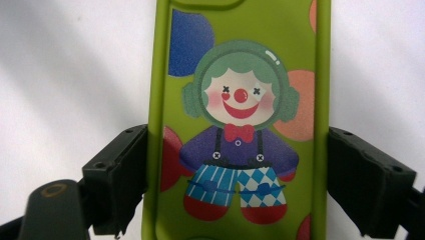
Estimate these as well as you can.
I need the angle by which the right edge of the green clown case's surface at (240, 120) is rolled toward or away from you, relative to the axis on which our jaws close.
Toward by 2 deg.
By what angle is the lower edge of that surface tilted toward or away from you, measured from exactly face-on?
Toward by 4 deg.
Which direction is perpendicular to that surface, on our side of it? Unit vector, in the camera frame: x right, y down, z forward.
x=-0.02, y=-0.07, z=-1.00
